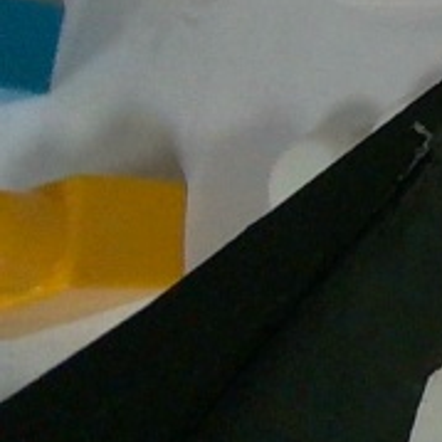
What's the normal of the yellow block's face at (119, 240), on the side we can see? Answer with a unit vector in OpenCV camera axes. [0.71, -0.30, -0.63]
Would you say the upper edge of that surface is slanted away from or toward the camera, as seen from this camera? Away.
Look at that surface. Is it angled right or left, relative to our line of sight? Right.
